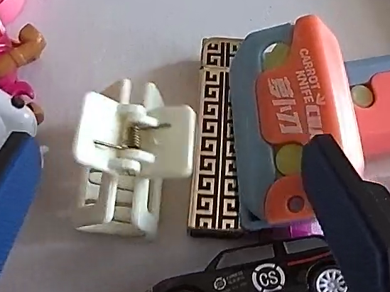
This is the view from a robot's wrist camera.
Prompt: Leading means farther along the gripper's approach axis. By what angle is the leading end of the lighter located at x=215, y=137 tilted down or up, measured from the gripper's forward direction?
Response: 38° up

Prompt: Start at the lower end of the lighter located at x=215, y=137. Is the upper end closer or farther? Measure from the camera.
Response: Farther

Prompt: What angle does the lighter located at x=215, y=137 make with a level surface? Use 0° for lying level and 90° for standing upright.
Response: 0°

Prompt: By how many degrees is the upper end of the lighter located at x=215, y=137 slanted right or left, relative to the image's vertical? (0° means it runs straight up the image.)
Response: 0°

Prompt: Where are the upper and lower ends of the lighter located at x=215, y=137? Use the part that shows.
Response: x=215, y=37 and x=214, y=237

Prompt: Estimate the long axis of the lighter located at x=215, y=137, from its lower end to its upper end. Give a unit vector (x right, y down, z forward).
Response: x=0.02, y=-0.93, z=0.35

